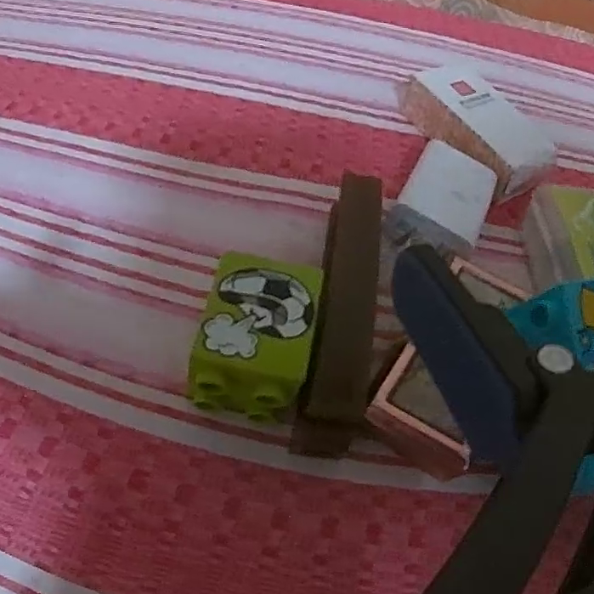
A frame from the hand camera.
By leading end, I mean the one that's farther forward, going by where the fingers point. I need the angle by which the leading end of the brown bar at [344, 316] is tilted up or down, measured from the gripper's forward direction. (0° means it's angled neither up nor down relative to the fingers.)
24° up
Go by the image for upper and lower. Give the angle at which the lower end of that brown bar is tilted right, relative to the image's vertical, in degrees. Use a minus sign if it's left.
-6
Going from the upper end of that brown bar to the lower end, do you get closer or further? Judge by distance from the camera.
Closer
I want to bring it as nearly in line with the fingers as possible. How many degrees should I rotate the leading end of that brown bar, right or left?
Turn it 18° left
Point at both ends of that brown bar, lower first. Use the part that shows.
[323, 456] and [356, 173]
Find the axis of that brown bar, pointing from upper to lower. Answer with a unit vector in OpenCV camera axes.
x=-0.13, y=0.85, z=-0.51
